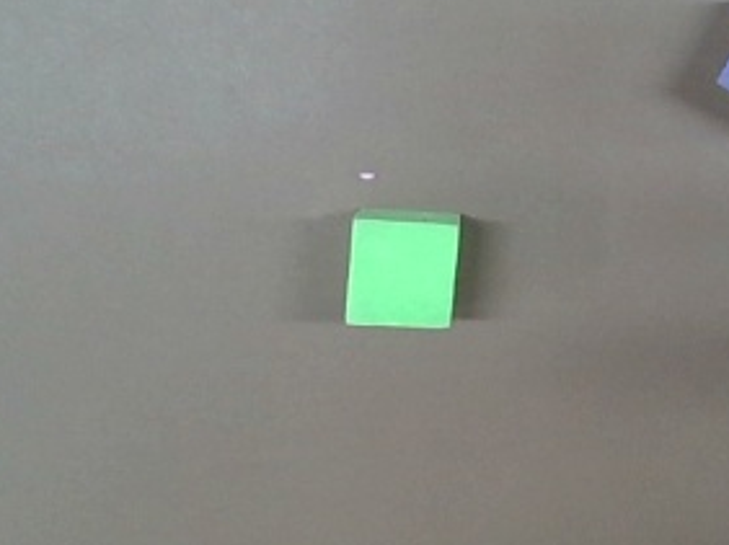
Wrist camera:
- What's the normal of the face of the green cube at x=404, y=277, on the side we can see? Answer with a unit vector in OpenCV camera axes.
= (-0.09, 0.14, -0.99)
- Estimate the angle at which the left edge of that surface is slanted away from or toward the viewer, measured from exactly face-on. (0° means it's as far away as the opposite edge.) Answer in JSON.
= {"direction": "away", "degrees": 3}
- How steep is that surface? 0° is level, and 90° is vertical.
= 0 deg
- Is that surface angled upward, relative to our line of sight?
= No
